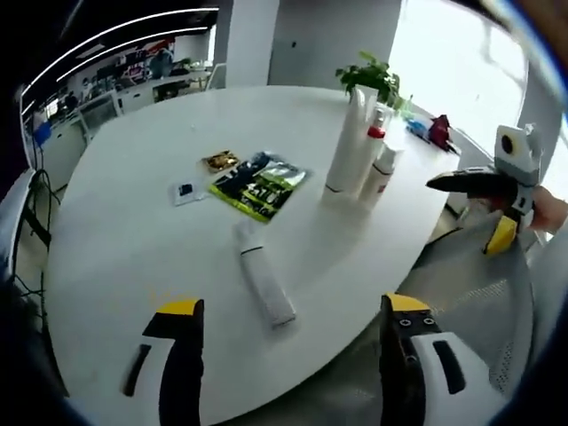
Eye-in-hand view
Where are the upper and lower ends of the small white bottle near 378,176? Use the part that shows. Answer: 392,147 and 364,204
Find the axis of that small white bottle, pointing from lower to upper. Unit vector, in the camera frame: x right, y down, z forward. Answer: [0.15, -0.70, -0.70]
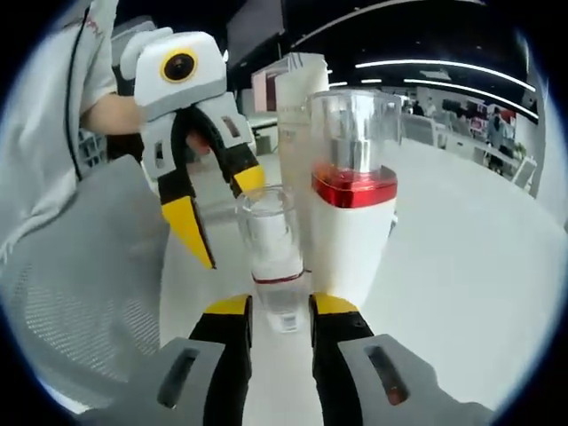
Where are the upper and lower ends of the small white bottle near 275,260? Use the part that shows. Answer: 263,187 and 288,332
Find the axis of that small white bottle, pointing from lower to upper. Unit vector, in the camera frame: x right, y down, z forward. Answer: [-0.12, -0.93, -0.35]
